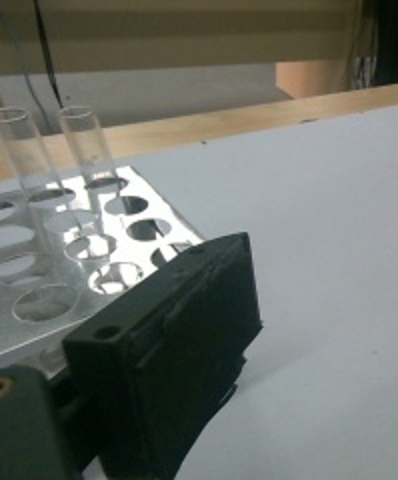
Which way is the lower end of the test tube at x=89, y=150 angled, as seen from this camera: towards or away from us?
away from us
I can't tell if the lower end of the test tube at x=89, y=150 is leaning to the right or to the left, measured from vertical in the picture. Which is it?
to the right
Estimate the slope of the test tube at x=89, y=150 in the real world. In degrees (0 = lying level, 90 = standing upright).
85 degrees
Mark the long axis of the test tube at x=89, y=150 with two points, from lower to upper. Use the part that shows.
x=106, y=191 and x=72, y=106
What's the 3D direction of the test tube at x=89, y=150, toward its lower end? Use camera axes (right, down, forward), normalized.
x=0.19, y=0.79, z=0.59
